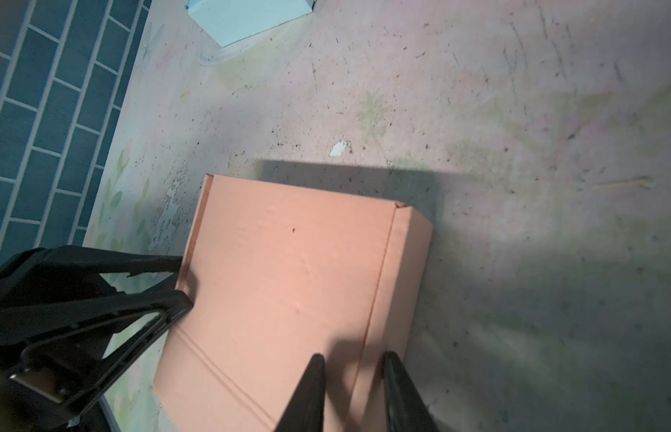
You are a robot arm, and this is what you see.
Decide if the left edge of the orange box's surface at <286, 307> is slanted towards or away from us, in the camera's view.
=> away
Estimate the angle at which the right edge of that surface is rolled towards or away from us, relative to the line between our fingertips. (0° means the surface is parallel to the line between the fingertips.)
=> 33° towards
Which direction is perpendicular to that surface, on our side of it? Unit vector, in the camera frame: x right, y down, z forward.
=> [-0.58, -0.22, -0.78]
